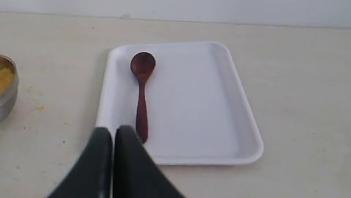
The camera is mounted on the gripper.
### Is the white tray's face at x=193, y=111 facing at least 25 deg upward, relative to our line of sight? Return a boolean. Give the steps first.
Normal (right, down, forward): x=0.01, y=-0.78, z=-0.63
Result: True

